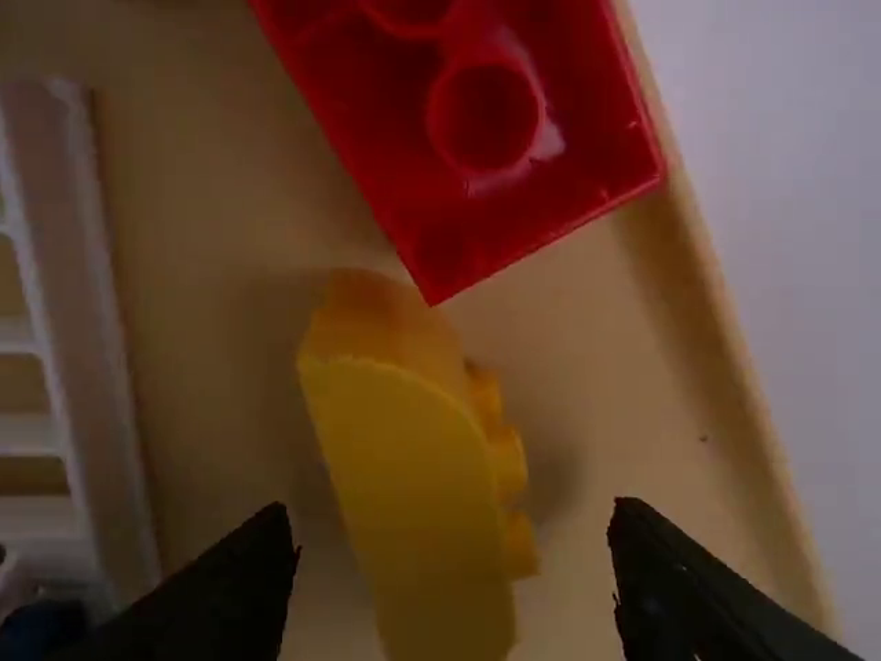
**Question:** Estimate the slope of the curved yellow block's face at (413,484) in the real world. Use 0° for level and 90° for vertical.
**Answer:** 4°

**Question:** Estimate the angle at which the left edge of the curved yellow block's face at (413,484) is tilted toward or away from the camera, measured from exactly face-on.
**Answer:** toward by 2°

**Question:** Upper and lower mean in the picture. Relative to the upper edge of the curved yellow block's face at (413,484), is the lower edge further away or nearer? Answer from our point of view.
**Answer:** further away

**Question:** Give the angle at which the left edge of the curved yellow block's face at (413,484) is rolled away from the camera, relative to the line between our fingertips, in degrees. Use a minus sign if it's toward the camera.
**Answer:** -5

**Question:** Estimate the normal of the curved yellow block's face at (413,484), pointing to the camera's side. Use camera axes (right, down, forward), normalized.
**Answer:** (0.06, 0.42, -0.91)

